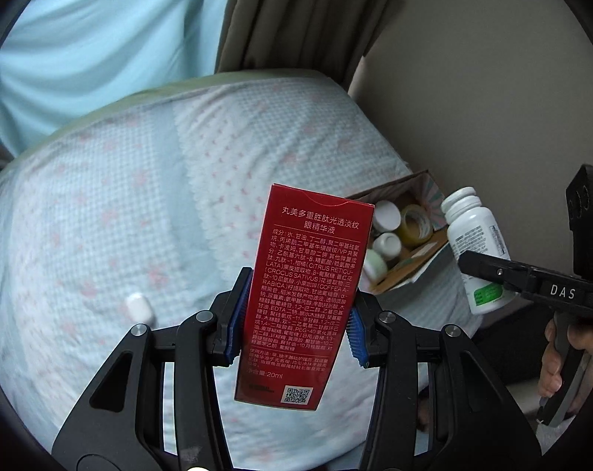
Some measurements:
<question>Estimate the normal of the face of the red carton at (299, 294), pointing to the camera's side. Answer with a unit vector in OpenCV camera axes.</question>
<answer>x=0.05, y=0.07, z=-1.00</answer>
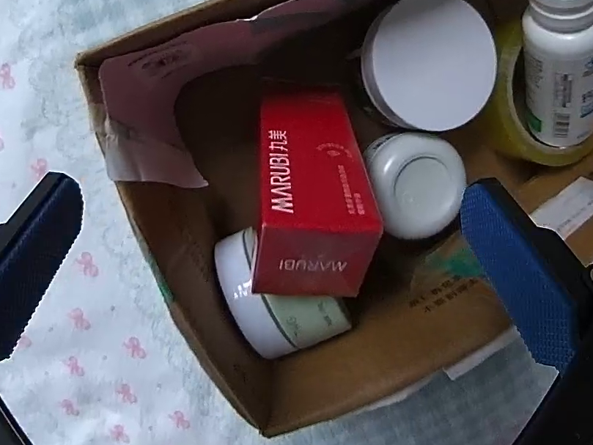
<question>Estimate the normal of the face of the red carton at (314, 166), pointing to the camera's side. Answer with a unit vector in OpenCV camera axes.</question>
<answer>x=0.15, y=-0.68, z=-0.71</answer>
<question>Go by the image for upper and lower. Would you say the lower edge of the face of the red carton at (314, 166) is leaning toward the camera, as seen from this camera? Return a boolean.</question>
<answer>true</answer>
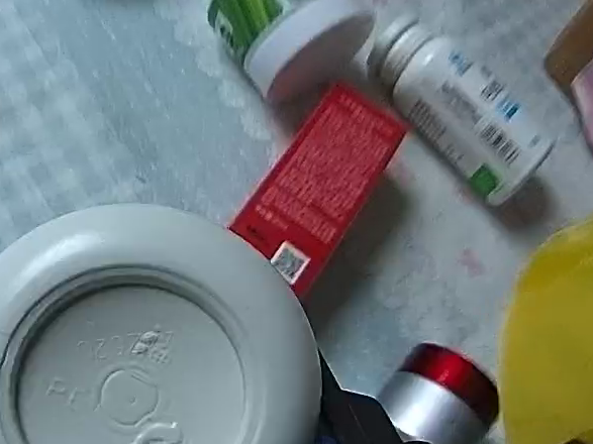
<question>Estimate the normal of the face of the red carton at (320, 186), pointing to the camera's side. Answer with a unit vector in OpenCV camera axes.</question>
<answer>x=0.29, y=-0.35, z=-0.89</answer>
